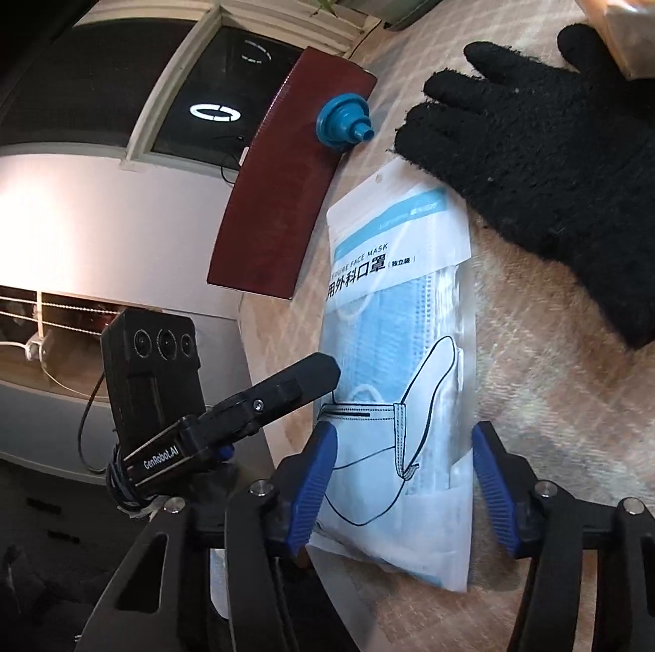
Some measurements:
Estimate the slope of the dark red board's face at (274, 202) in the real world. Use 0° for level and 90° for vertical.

89°

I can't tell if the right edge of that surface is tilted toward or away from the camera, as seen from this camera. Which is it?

away from the camera

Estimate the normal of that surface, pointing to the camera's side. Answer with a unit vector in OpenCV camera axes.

[0.37, 0.31, -0.88]

